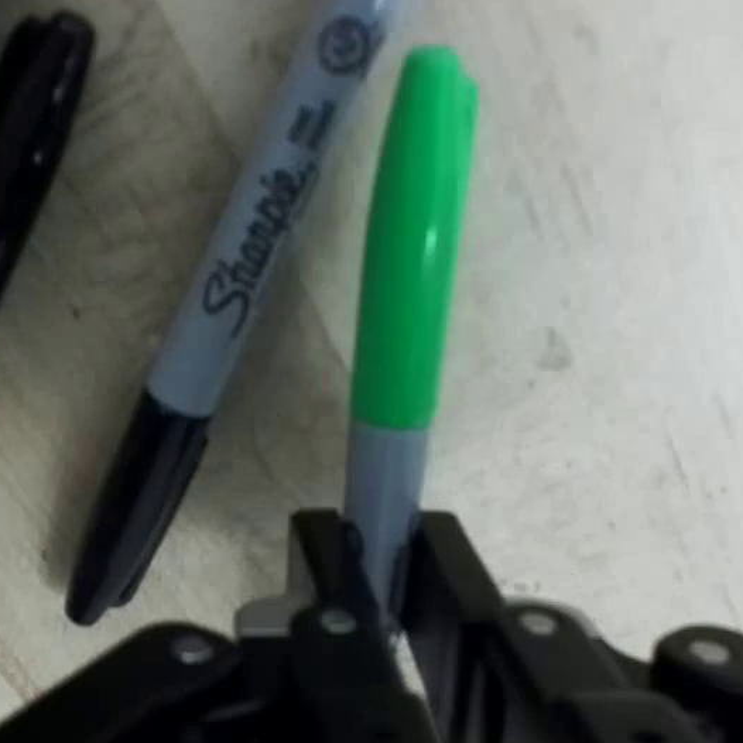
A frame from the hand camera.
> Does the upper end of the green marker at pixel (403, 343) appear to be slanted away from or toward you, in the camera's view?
toward
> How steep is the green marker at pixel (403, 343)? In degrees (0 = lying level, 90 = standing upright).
8 degrees
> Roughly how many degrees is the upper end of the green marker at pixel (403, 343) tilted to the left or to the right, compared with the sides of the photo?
right by 7 degrees
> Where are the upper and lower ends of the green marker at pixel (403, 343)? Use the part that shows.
(438, 47) and (370, 616)
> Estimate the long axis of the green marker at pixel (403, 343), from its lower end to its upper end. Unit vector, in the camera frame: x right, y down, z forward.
(0.10, -0.96, -0.26)
